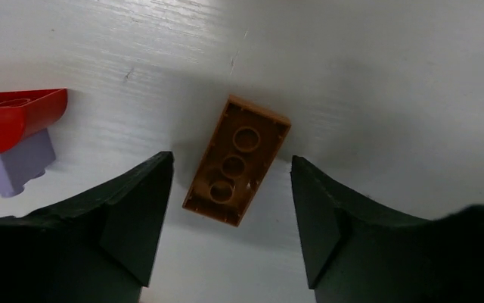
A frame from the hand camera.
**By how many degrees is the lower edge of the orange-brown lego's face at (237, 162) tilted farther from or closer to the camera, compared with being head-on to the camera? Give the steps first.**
Normal (right, down, forward): x=0.04, y=0.49, z=-0.87
Result: 32° farther from the camera

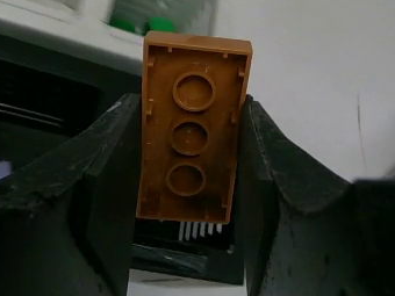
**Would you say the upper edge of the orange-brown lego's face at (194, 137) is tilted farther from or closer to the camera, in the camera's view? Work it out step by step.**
Normal (right, down, forward): x=0.01, y=0.46, z=-0.89
Result: Closer to the camera

